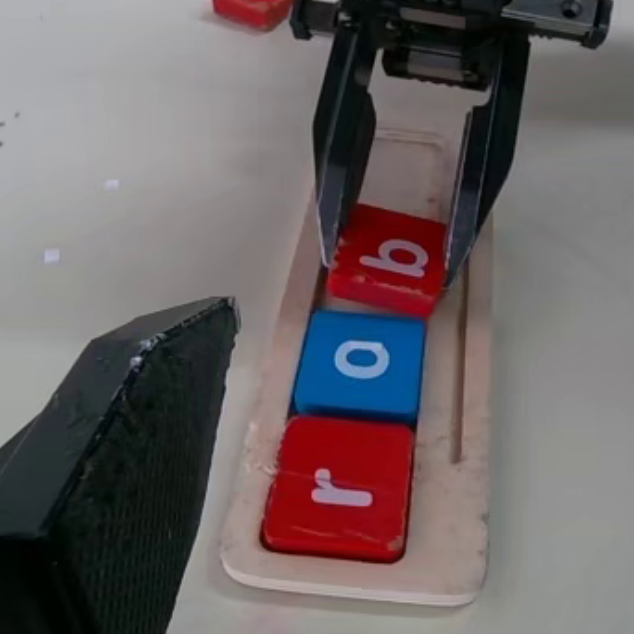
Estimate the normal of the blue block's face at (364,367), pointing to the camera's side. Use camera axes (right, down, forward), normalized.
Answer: [-0.05, -0.64, -0.77]
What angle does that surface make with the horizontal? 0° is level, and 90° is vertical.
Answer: 2 degrees.
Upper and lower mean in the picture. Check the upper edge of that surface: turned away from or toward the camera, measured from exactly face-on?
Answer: Away.
